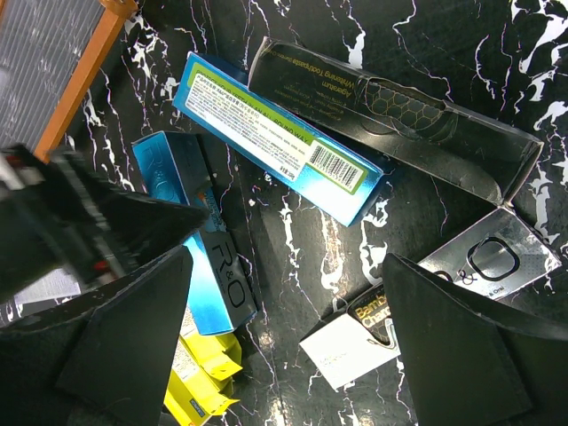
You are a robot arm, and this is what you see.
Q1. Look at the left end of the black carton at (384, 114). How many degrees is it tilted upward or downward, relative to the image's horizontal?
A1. Up by 24 degrees.

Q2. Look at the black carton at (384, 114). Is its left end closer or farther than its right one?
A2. Farther.

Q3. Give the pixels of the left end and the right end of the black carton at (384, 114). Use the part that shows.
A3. (255, 58) and (526, 177)

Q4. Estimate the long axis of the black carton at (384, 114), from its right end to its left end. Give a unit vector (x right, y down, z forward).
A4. [-0.81, -0.48, 0.33]

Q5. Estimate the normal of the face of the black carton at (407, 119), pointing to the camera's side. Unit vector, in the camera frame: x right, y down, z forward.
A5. [-0.45, 0.16, -0.88]

